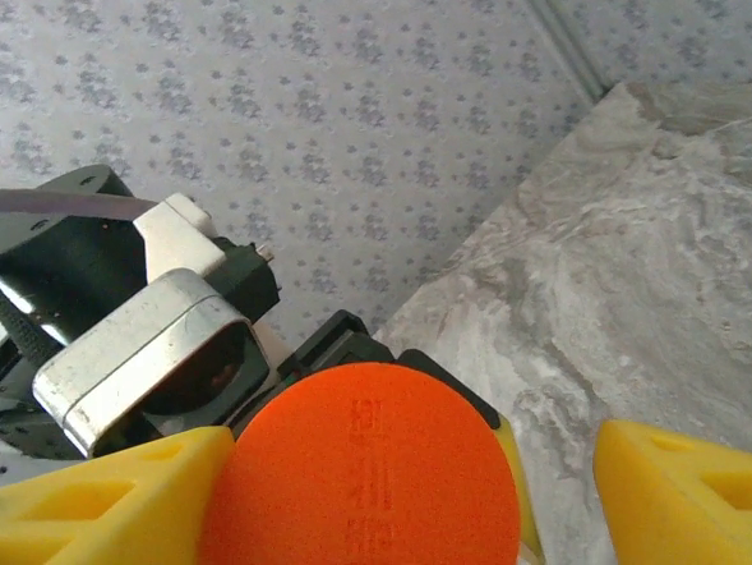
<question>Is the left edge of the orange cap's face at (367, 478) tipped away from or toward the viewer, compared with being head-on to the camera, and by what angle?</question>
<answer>5° away.</answer>
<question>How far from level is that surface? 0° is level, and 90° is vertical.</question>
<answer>45°.</answer>
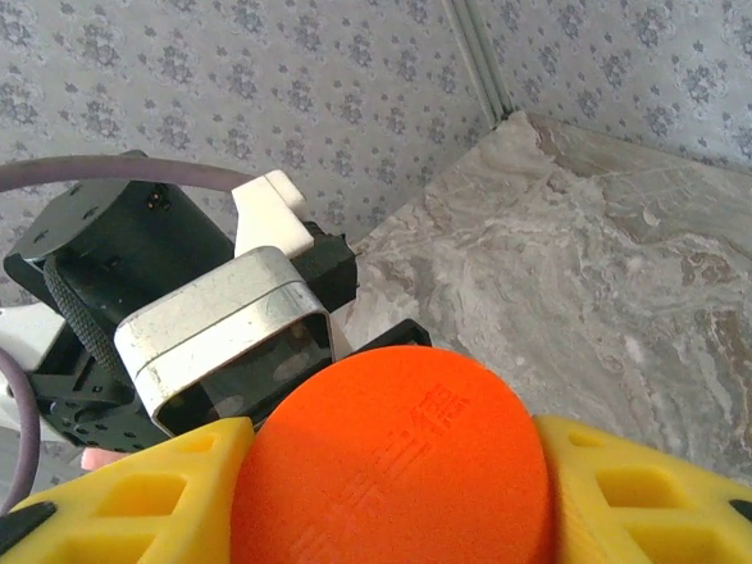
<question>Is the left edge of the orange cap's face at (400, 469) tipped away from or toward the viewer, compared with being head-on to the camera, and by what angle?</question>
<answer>5° away.</answer>
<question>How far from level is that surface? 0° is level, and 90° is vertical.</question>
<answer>20°.</answer>
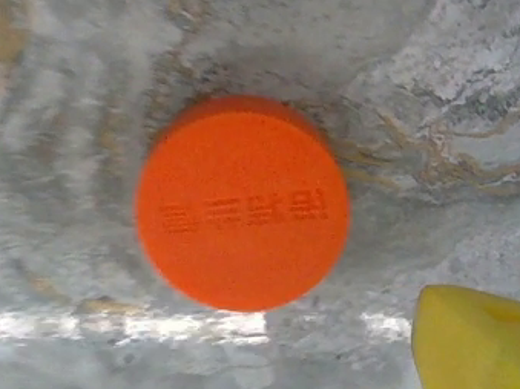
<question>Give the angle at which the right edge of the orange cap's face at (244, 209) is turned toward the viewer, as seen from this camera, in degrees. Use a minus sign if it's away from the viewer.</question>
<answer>0</answer>
